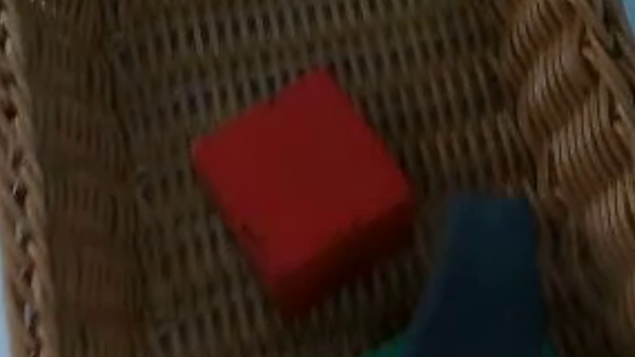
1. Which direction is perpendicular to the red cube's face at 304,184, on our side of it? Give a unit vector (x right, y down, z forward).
[-0.07, -0.35, -0.93]
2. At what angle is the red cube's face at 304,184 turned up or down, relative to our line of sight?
20° up
